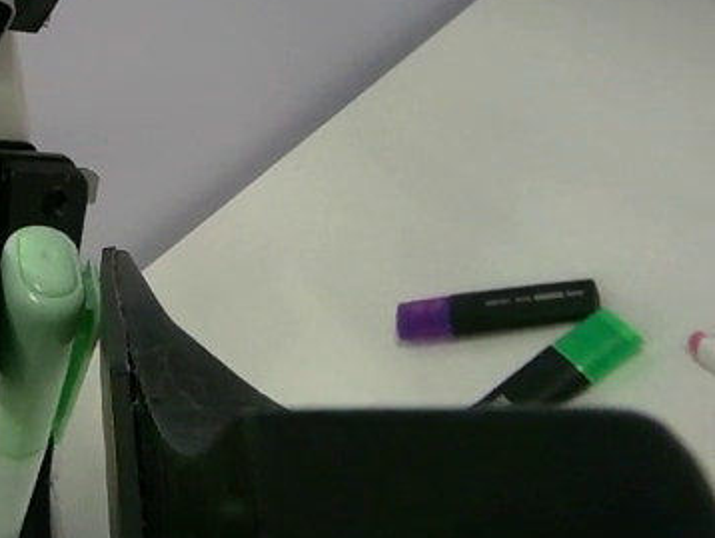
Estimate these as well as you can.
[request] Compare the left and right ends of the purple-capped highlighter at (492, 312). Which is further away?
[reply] Left.
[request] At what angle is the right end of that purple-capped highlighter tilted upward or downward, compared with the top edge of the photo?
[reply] Up by 7°.
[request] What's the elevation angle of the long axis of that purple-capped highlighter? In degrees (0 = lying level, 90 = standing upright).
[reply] 3°.
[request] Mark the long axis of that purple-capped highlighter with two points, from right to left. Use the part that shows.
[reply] (599, 298) and (395, 324)
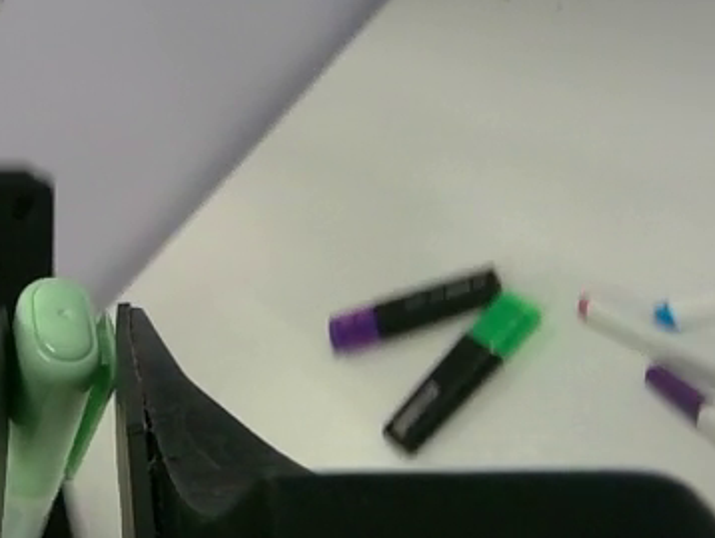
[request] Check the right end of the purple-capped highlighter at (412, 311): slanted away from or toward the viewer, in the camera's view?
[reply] Toward.
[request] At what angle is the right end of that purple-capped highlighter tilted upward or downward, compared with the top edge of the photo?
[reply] Up by 18°.
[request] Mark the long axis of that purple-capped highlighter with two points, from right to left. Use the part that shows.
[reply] (500, 281) and (329, 338)
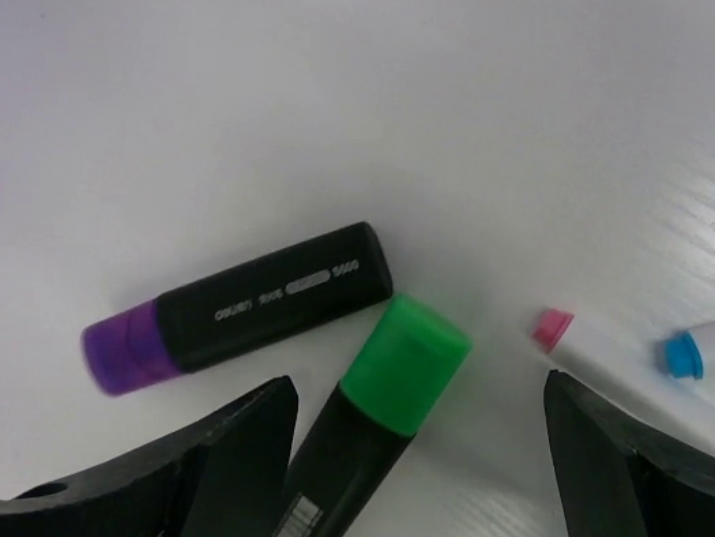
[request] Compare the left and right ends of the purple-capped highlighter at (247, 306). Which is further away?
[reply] Left.
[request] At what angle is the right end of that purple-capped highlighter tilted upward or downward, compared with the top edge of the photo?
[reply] Up by 22°.
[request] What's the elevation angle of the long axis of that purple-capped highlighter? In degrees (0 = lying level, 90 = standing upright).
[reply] 4°.
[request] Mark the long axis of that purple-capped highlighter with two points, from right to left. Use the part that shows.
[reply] (383, 252) and (88, 370)
